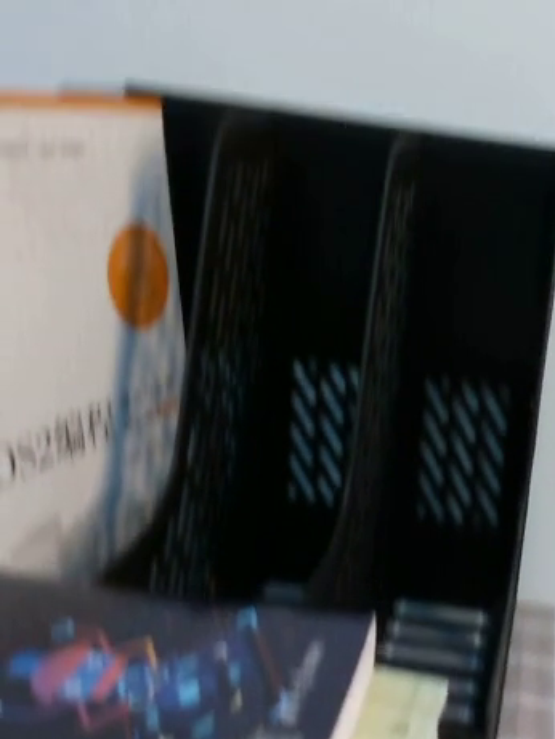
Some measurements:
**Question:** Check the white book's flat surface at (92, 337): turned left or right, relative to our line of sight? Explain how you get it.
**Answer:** Normal (right, down, forward): [0.91, 0.07, -0.41]
Result: right

